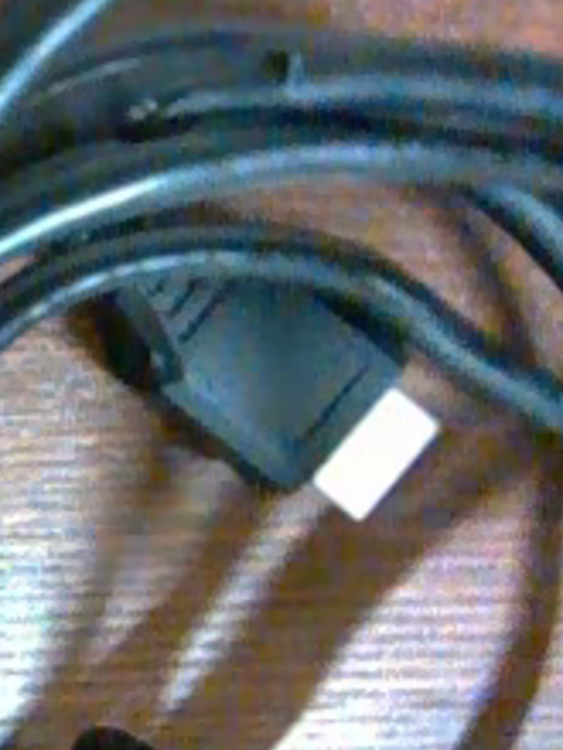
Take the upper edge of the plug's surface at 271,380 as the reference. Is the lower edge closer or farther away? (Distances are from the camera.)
farther away

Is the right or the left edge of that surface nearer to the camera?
left

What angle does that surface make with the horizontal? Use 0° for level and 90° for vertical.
3°

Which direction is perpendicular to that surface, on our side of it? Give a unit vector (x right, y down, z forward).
x=0.65, y=0.12, z=-0.75

